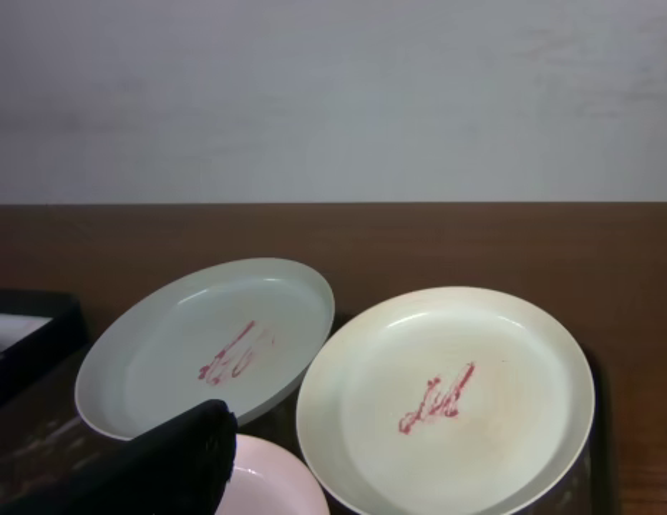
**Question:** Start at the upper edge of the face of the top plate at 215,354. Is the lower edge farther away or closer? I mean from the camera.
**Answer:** Closer.

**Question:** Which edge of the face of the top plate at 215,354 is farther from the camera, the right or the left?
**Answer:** The left edge.

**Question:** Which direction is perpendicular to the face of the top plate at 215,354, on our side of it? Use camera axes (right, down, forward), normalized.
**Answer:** [-0.24, -0.79, -0.57]

